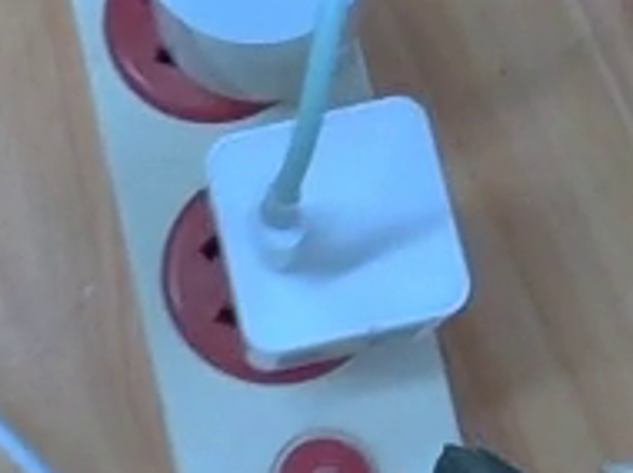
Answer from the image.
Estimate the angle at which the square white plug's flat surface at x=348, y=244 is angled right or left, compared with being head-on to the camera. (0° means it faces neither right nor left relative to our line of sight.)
right by 6°
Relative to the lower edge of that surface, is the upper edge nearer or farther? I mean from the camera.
farther
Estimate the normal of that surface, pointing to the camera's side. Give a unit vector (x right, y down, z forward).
(0.09, -0.16, -0.98)
